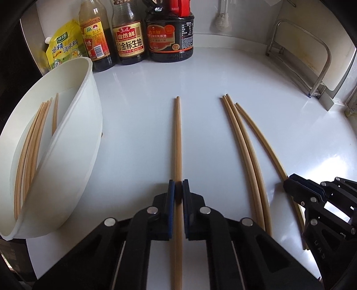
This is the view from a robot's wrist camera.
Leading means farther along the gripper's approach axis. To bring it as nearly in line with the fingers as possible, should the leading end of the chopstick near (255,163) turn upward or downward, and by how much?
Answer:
Turn it 47° downward
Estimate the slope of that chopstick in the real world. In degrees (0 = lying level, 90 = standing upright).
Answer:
0°
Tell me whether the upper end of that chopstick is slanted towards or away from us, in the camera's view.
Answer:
Away from us
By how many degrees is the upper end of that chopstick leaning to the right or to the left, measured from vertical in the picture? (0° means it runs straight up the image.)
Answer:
17° to the left
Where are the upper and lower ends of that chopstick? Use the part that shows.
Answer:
(226,94) and (269,236)
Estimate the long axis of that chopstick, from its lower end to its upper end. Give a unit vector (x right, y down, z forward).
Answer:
x=-0.10, y=-0.86, z=0.49
